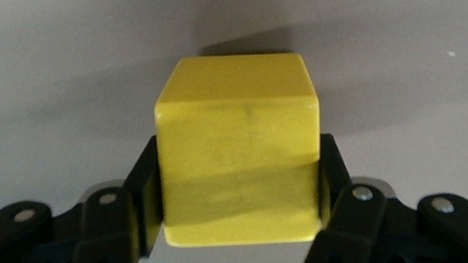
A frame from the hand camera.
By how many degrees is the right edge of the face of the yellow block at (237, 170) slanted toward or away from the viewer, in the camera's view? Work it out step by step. Normal (right, down, forward): (-0.03, 0.38, -0.92)
Result: Toward the viewer by 1 degree
